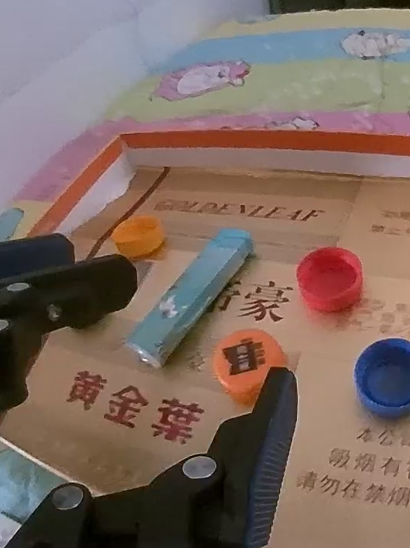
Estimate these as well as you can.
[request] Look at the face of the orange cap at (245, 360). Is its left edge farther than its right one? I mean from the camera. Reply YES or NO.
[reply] YES
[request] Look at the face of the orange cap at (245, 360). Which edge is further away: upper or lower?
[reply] the upper edge
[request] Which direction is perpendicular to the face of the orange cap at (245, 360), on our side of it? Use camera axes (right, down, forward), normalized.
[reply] x=-0.34, y=-0.60, z=-0.73
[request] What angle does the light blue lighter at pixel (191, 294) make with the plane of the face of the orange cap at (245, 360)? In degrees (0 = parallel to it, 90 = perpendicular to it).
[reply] 4°
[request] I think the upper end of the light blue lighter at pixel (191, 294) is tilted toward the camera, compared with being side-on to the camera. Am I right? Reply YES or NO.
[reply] NO
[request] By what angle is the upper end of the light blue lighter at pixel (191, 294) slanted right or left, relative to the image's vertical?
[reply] 40° right
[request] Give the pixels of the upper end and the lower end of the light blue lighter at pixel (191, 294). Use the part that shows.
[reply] (245, 231) and (139, 359)
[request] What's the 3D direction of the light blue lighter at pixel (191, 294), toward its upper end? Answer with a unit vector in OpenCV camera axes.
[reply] x=0.61, y=-0.70, z=0.38
